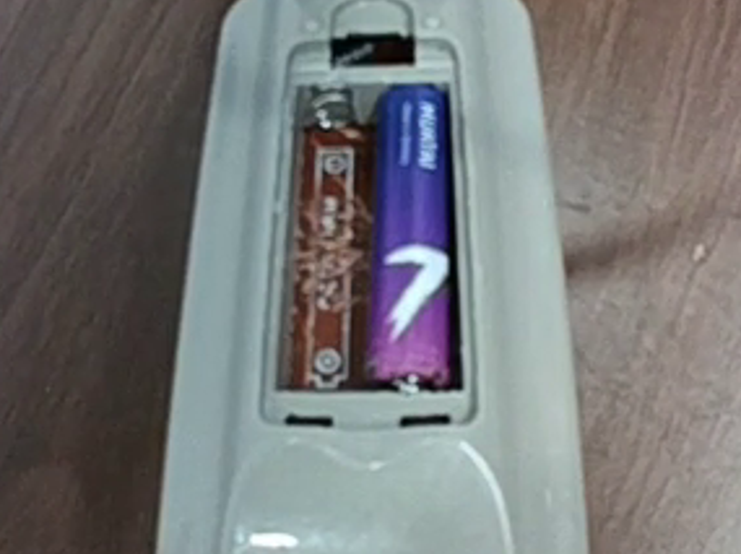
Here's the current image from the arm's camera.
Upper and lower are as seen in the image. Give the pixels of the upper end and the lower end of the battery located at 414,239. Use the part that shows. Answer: 415,87 and 412,391
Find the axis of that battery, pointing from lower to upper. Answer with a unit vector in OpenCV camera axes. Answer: (0.03, -0.90, 0.44)
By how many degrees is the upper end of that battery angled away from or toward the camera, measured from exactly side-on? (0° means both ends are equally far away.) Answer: 30 degrees away.
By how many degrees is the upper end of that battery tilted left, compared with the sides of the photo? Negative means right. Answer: -1
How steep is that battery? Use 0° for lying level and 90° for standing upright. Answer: 17 degrees.
